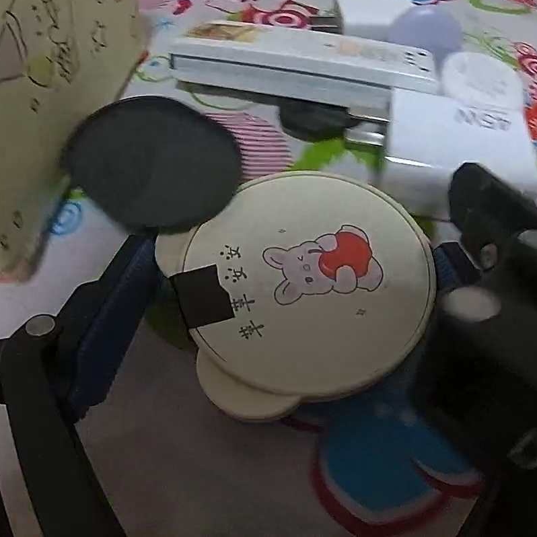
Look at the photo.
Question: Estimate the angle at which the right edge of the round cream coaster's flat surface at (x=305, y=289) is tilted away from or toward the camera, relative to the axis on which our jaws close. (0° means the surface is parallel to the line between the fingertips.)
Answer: 0°

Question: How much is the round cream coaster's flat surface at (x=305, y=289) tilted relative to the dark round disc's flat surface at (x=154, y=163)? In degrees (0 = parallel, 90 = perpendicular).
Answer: 5°

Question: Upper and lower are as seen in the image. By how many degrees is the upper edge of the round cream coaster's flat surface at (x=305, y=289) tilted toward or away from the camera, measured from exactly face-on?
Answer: 21° away from the camera

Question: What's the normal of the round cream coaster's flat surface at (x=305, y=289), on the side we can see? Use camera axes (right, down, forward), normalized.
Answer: x=-0.02, y=-0.40, z=-0.92

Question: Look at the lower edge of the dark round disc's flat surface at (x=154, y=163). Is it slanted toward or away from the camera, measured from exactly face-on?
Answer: Toward the camera

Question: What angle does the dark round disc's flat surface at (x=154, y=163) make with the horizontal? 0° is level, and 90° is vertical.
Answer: 1°

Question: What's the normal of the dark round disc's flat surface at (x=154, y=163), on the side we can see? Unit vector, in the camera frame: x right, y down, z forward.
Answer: x=-0.05, y=-0.48, z=-0.88

